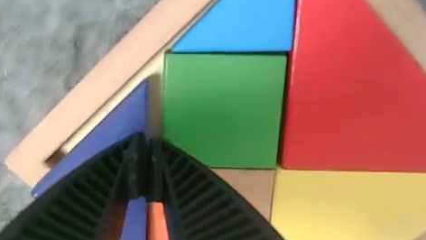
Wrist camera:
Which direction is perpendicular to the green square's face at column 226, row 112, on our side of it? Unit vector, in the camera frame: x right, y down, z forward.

[0.08, 0.33, -0.94]

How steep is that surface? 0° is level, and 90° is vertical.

1 degree

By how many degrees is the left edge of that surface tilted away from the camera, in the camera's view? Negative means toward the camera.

-7

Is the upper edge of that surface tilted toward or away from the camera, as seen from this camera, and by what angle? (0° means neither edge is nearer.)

18 degrees toward

